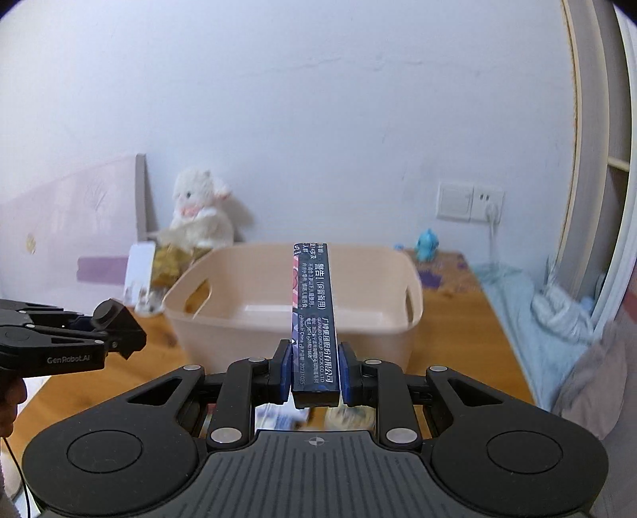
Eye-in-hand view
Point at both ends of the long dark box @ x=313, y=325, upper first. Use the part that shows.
x=310, y=243 and x=315, y=407
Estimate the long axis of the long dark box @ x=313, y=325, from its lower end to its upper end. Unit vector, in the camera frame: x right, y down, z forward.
[-0.04, -0.61, 0.79]
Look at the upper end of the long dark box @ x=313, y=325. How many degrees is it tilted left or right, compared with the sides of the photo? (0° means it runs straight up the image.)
2 degrees left.
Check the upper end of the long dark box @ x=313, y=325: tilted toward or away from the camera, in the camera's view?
Away from the camera.
